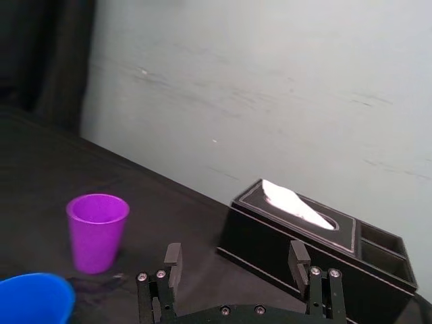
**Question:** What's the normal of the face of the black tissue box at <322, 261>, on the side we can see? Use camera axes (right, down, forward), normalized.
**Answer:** (-0.46, 0.18, -0.87)

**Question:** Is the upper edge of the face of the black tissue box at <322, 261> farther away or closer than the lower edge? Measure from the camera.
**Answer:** closer

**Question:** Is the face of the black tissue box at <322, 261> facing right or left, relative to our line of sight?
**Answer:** left

